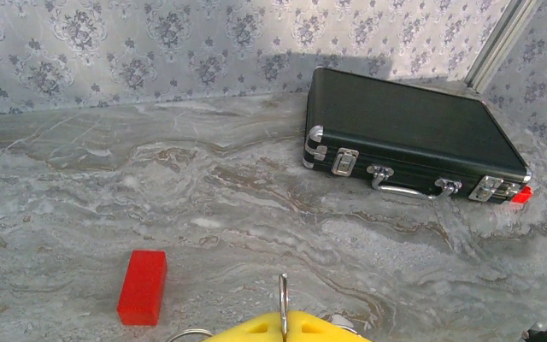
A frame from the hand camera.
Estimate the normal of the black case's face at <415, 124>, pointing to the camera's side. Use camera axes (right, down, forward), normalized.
x=0.15, y=-0.74, z=-0.65

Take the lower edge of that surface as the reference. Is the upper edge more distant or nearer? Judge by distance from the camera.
More distant

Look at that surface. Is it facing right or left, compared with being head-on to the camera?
Right

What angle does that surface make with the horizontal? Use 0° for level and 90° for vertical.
0°

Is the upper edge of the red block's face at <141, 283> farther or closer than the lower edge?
Farther

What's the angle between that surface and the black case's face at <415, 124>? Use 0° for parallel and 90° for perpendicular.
2°

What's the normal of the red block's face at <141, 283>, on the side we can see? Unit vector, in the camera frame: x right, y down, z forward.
x=0.18, y=-0.74, z=-0.65

